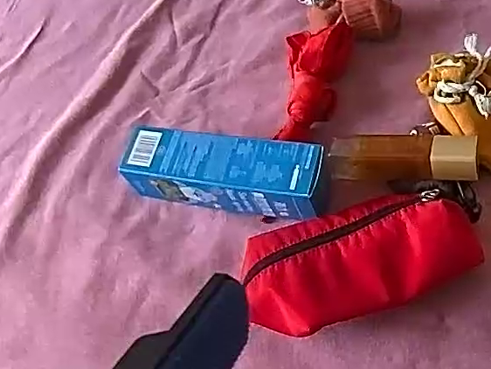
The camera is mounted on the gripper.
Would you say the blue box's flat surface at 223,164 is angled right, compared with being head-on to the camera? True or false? False.
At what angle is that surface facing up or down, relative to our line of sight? Up by 31°.
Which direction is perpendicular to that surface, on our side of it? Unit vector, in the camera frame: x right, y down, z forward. (-0.30, -0.45, -0.84)
